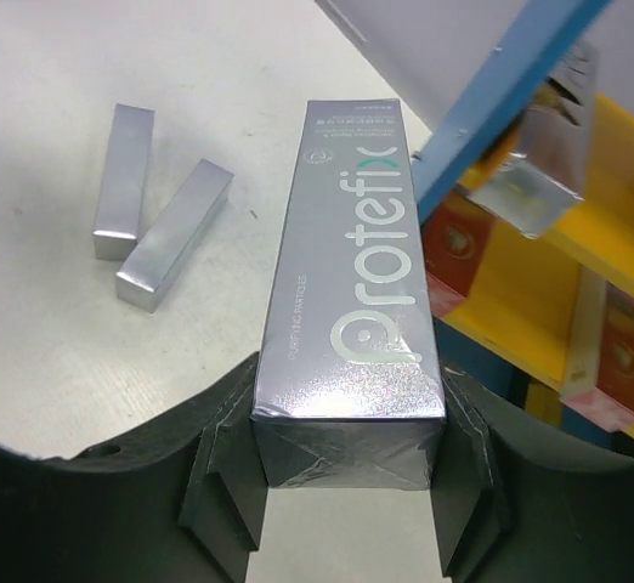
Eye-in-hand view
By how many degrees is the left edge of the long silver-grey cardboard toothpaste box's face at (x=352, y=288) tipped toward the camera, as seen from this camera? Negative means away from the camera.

-2

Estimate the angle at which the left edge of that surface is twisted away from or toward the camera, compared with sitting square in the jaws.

away by 2°

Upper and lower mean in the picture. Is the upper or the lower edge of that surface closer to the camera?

lower

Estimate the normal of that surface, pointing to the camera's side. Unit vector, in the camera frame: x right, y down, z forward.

(-0.08, -0.70, -0.71)

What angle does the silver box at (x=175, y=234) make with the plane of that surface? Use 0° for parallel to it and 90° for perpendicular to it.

9°

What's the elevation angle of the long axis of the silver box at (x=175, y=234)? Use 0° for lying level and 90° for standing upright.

1°

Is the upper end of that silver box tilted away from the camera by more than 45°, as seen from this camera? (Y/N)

N

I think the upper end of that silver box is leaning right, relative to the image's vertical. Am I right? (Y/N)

Y

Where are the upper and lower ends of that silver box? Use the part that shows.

(x=221, y=166) and (x=129, y=303)

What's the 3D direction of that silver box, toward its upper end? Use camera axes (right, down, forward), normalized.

(0.33, -0.79, 0.52)

